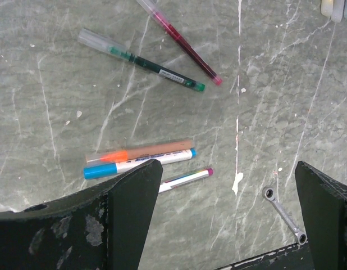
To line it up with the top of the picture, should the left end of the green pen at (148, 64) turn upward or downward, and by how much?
Turn it 25 deg downward
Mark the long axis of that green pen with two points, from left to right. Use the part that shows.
(79, 32) and (204, 90)
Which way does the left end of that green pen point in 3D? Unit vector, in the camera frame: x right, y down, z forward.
(-0.90, -0.31, -0.30)
